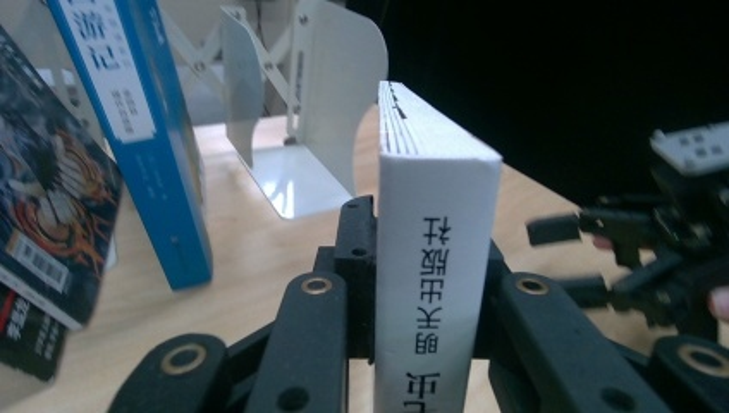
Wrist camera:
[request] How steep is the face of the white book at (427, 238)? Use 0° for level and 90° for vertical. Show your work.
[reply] Normal (right, down, forward): [0.00, 0.35, -0.94]
Up: [0.19, -0.80, -0.57]
Result: 75 degrees
